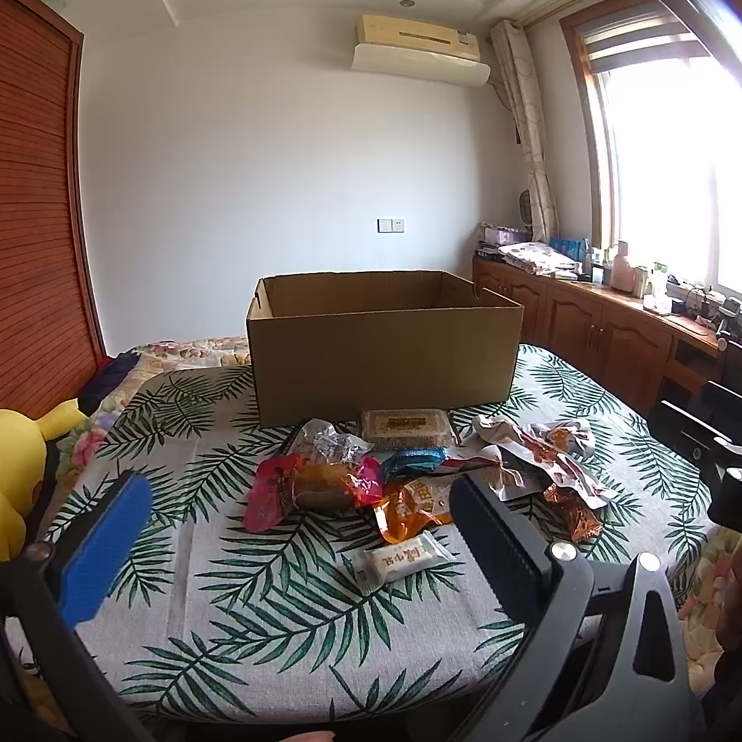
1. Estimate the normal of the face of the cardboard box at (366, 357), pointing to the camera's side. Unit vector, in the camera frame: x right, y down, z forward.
(0.23, 0.45, -0.86)
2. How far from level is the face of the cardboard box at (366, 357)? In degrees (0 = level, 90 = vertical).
86°
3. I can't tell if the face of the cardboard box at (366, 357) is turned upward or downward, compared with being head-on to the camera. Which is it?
down
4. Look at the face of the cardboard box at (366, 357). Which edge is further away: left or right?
right
